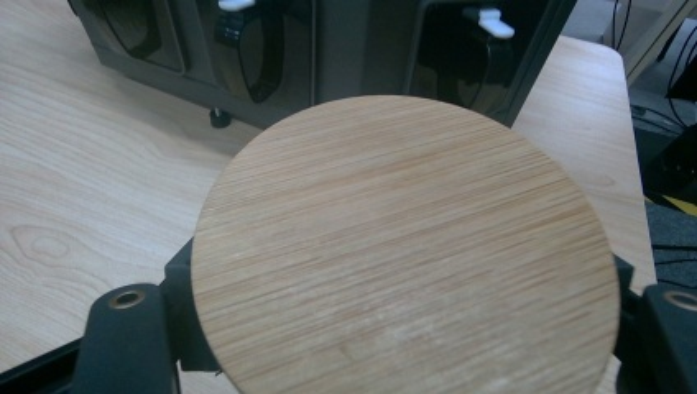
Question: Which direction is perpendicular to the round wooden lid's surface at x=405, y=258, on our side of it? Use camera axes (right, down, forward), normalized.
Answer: [0.02, -0.57, -0.82]

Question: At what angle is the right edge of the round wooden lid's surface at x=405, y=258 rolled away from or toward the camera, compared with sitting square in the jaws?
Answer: Away from the camera by 1 deg

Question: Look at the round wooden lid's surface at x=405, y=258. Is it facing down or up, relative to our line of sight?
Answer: Up

